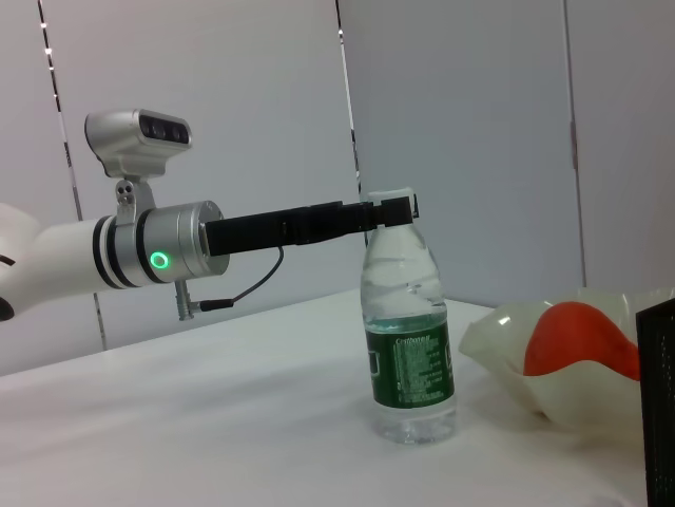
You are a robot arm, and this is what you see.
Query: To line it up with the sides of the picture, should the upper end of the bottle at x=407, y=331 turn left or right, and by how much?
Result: turn it right by 6 deg
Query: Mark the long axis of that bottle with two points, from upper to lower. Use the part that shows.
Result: x=397, y=225 and x=419, y=443
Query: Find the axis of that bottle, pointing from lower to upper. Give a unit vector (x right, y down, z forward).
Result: (-0.11, -0.99, -0.06)
